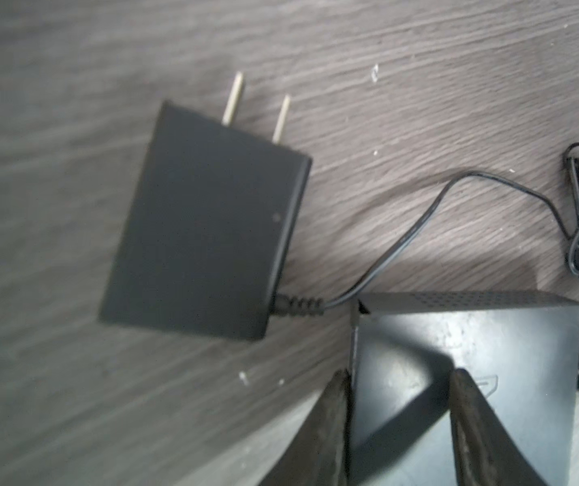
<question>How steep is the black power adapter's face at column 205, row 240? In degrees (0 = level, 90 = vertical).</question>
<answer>1°</answer>
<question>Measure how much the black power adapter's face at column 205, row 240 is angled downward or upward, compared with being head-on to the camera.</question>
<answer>Downward by 3°</answer>
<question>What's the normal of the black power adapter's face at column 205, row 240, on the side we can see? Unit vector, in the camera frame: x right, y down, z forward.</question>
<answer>x=0.03, y=0.07, z=-1.00</answer>
